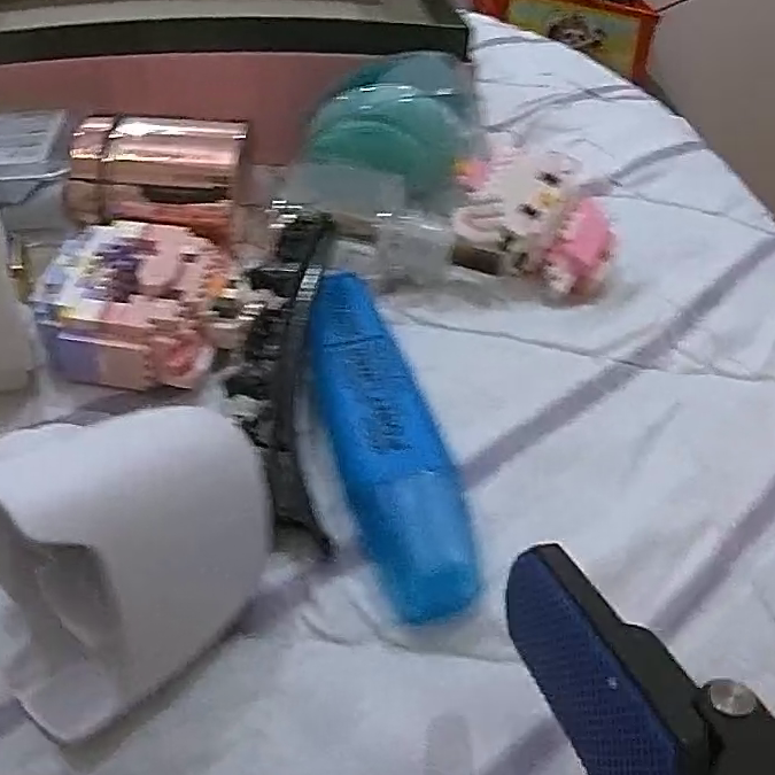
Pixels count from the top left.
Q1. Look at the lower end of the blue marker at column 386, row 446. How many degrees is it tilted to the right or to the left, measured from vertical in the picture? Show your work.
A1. Ends: lower column 444, row 619; upper column 322, row 275
Result: To the right by 20 degrees

